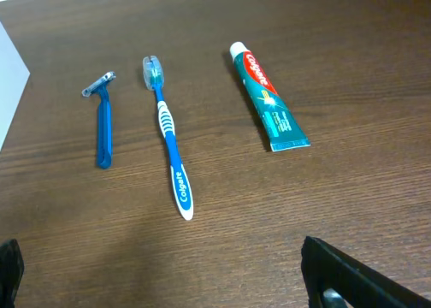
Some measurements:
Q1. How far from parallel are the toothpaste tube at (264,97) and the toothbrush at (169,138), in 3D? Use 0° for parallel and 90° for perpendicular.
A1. 4 degrees

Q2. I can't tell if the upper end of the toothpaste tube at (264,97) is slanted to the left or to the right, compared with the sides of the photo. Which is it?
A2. left

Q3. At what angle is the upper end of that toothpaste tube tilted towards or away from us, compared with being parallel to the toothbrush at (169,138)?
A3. towards by 3 degrees

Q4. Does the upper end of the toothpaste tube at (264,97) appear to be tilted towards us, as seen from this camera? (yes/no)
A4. no

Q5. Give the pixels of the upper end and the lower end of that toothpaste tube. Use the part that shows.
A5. (234,43) and (294,152)

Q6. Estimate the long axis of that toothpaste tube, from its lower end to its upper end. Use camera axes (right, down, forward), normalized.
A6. x=-0.29, y=-0.82, z=0.49

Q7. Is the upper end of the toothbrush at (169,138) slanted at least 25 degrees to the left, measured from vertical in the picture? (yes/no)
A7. no

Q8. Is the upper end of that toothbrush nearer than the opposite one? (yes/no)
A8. no

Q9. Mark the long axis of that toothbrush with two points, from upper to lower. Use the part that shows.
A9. (149,56) and (189,220)

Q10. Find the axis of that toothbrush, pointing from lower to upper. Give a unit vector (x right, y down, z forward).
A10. x=-0.28, y=-0.79, z=0.54

